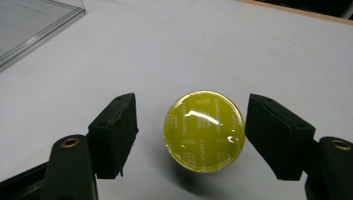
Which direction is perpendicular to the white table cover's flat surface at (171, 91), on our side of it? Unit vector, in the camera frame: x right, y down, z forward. x=0.03, y=-0.58, z=-0.82
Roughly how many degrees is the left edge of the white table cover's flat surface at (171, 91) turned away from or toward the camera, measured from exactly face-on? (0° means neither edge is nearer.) 1 degree toward
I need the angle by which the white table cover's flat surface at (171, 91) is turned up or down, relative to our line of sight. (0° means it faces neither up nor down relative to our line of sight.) 38 degrees up
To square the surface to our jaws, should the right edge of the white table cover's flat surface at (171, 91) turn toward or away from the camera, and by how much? turn it 1 degree toward the camera
